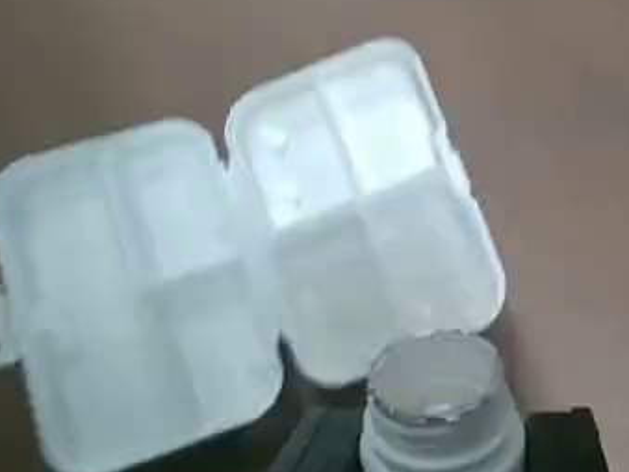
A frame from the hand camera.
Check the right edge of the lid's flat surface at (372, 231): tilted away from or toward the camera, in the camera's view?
toward the camera
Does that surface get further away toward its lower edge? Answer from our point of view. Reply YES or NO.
NO
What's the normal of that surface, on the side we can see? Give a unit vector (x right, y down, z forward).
(-0.35, -0.21, -0.92)
